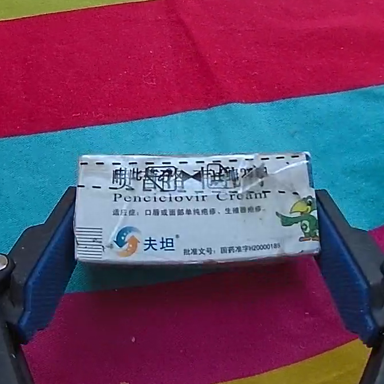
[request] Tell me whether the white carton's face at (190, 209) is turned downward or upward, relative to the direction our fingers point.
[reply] upward
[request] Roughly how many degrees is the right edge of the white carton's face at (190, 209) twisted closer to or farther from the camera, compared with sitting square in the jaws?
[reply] farther from the camera by 3°
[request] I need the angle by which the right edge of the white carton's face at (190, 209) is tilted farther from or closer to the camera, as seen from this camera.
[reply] farther from the camera by 3°
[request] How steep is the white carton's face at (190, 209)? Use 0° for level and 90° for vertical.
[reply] 3°
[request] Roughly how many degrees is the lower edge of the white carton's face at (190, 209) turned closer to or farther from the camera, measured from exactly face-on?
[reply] closer to the camera by 9°
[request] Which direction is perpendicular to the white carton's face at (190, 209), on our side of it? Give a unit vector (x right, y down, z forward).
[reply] (0.05, -0.20, -0.98)
